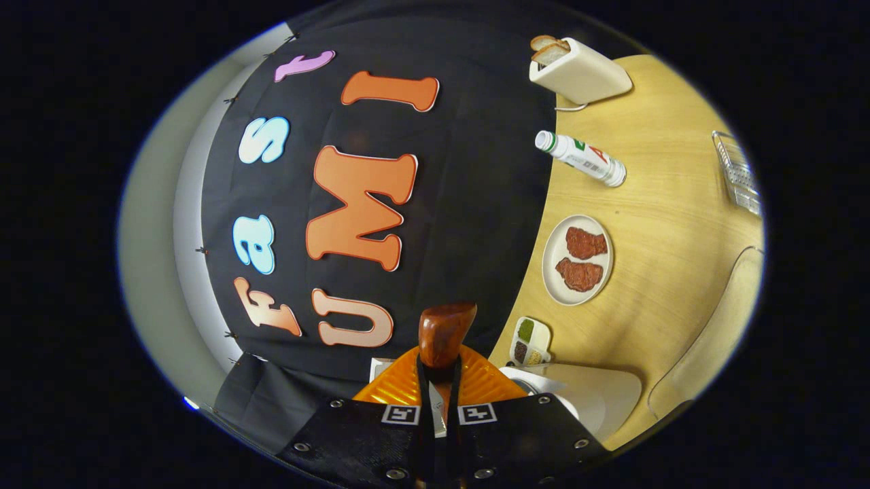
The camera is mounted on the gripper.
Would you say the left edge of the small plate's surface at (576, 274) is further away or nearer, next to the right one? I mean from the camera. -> further away
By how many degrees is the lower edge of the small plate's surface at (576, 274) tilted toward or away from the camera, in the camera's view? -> 5° toward
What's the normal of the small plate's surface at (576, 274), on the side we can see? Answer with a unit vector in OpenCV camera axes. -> [-0.99, -0.12, -0.11]
